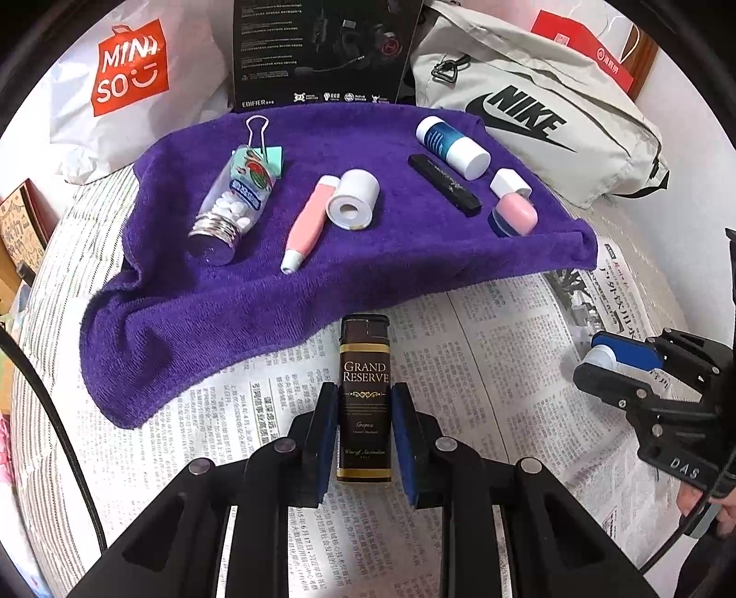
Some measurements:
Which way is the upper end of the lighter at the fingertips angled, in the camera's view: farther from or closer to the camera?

Farther

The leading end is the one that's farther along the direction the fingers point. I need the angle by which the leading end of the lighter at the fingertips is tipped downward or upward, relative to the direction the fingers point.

50 deg up

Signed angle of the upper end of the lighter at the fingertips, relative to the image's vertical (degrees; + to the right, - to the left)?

-1

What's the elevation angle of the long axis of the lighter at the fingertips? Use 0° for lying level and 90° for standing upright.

1 deg

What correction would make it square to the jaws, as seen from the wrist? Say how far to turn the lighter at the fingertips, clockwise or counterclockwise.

Turn it 1 deg CW

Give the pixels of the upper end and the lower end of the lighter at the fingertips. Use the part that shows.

(363, 313) and (366, 482)

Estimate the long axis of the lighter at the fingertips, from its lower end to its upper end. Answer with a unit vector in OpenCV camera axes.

x=-0.03, y=-0.88, z=0.47

